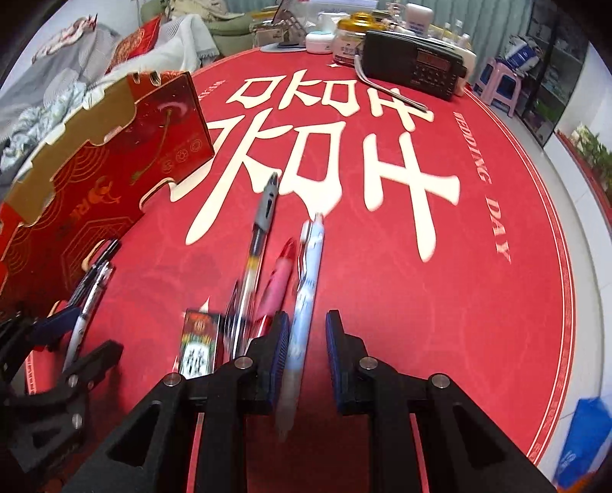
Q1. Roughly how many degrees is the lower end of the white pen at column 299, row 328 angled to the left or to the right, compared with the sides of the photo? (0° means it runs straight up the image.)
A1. left by 9 deg

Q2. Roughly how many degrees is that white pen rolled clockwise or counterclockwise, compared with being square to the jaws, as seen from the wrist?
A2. CW by 10 deg

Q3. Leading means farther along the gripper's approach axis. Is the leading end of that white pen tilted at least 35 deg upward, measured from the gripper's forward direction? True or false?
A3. true

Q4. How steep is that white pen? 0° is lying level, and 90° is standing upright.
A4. 4 deg

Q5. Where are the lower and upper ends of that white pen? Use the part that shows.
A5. column 282, row 440 and column 316, row 213

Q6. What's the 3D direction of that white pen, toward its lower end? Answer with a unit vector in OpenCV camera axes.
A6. [-0.14, 0.90, -0.42]

